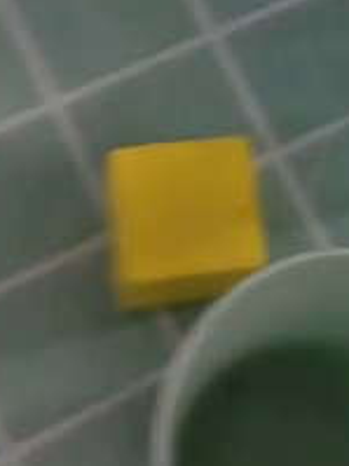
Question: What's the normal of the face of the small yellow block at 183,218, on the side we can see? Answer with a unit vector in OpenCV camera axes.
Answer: (0.04, -0.27, -0.96)

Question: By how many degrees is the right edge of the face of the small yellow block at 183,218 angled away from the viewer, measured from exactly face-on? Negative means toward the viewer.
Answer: 3

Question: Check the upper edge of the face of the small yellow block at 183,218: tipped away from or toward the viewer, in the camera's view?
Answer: Away from the viewer

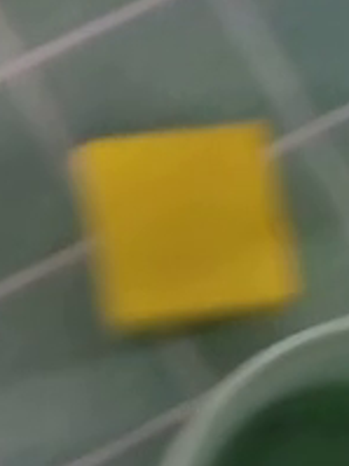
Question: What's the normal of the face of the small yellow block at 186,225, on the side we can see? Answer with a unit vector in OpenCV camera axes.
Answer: (-0.02, -0.16, -0.99)

